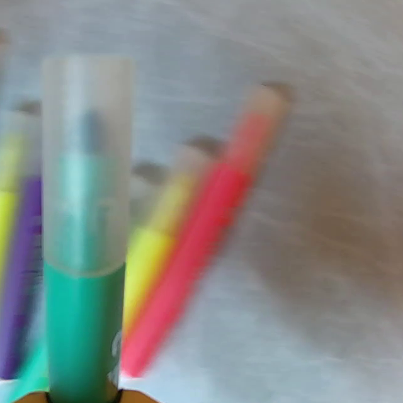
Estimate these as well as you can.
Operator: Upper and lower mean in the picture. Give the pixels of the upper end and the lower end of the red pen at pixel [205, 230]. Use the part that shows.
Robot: [275, 81] and [121, 372]
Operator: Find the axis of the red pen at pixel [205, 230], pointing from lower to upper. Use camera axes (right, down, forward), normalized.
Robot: (0.46, -0.87, 0.16)
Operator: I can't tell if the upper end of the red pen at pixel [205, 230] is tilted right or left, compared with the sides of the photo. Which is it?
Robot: right
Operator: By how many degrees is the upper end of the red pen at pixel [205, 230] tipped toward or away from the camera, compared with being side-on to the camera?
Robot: away from the camera by 7 degrees
